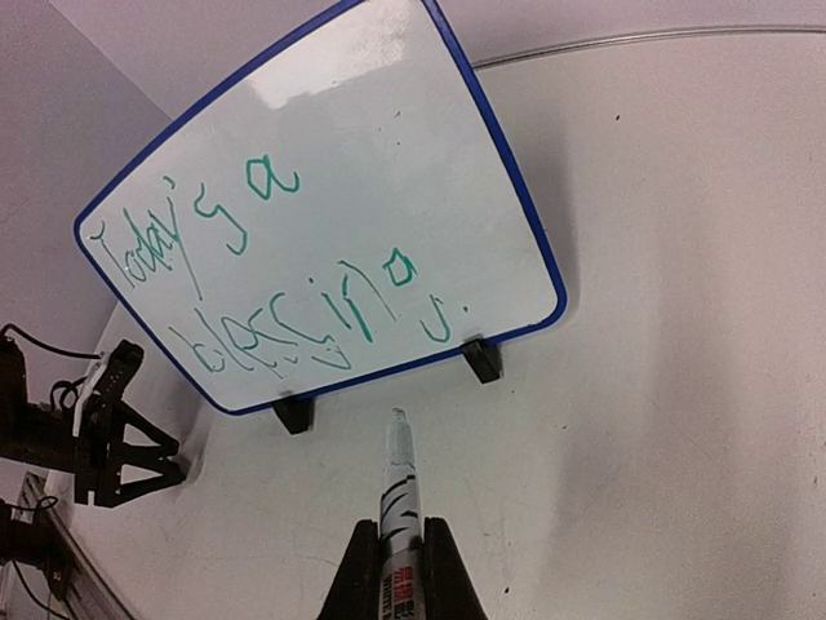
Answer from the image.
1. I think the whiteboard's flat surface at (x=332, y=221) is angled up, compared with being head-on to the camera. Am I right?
no
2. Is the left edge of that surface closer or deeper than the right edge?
deeper
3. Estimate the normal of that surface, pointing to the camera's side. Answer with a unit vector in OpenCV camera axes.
[-0.11, 0.62, -0.78]
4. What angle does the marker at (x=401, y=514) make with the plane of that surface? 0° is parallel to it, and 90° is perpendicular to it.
65 degrees
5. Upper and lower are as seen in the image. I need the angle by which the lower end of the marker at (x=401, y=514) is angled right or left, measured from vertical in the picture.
right by 1 degree
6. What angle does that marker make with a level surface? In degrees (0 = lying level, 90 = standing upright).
35 degrees
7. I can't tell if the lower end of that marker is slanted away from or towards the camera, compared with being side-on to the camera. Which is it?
towards
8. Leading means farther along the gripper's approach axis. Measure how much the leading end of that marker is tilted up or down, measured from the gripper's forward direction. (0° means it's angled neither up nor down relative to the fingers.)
down by 11 degrees
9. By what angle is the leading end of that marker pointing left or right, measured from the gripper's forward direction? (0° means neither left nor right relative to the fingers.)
left by 1 degree
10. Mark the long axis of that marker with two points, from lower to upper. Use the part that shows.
(x=403, y=619) and (x=399, y=408)
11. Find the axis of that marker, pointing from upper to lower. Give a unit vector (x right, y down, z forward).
[0.03, 0.26, -0.97]
